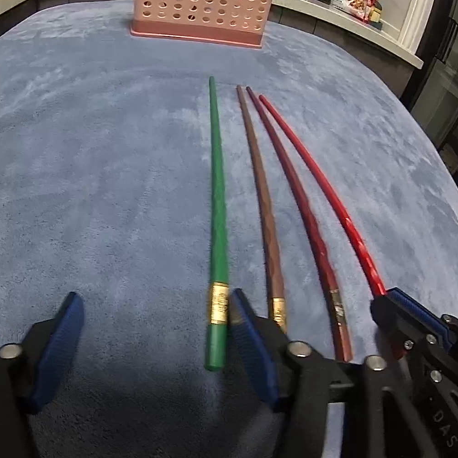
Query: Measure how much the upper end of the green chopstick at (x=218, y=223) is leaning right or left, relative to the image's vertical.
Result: 1 degree left
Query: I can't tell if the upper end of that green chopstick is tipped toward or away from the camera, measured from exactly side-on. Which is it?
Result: away from the camera
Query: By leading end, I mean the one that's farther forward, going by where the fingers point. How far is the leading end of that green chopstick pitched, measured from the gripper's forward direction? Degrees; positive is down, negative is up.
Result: -40
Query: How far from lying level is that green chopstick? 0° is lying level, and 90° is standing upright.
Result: 0 degrees
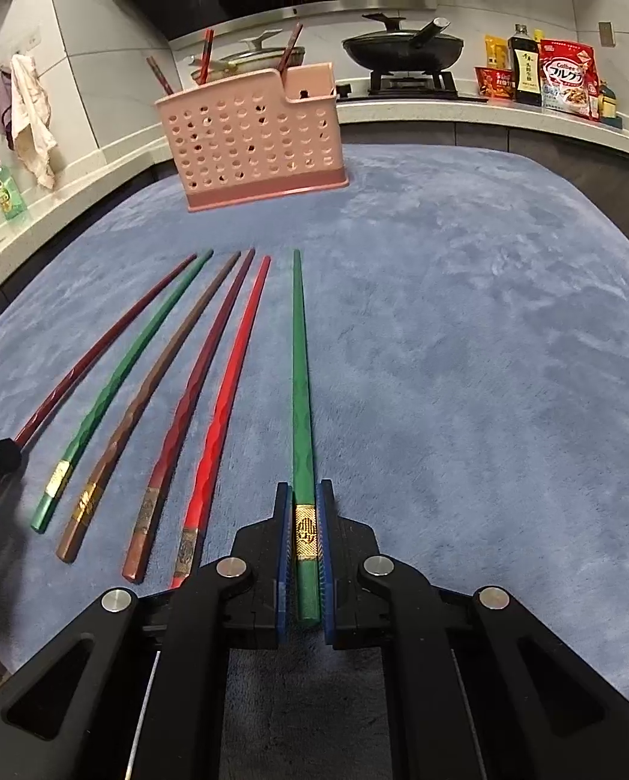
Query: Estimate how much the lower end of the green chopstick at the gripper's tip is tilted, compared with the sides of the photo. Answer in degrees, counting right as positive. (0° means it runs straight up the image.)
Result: 2
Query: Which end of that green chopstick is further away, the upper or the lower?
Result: the upper end
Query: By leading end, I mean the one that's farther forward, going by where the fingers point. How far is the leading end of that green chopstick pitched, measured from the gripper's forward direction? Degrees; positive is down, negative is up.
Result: -32
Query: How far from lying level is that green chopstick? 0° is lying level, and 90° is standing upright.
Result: 3 degrees
